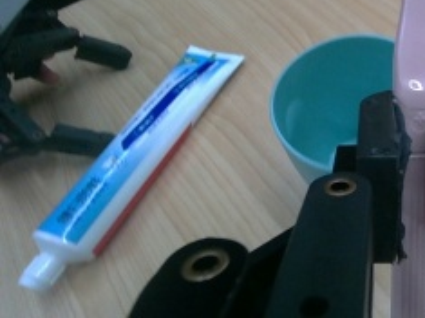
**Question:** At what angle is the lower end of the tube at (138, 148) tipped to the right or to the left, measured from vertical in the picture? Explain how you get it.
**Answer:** Ends: lower (29, 287); upper (221, 42)
Result: 38° left

